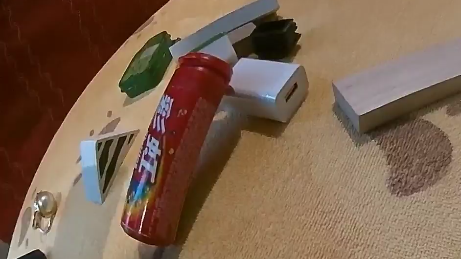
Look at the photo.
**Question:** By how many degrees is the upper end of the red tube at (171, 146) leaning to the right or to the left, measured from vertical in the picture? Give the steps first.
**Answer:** Ends: upper (215, 57); lower (142, 242)
Result: right by 22°

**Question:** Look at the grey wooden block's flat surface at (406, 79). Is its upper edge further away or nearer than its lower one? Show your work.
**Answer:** Normal (right, down, forward): (-0.44, -0.60, -0.67)
Result: further away

